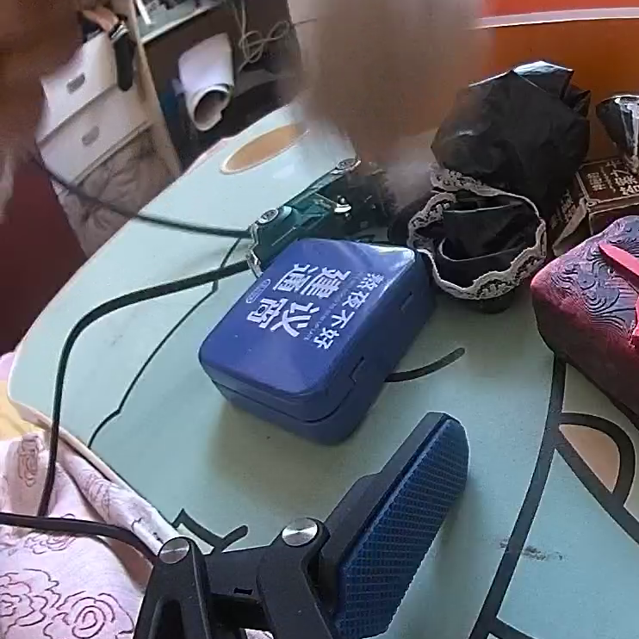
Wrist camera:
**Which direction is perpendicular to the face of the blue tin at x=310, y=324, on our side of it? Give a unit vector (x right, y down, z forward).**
(-0.43, -0.72, -0.55)

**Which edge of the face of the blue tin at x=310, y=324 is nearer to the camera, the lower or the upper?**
the lower edge

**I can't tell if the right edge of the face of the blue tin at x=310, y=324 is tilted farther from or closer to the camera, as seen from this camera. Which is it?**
closer to the camera

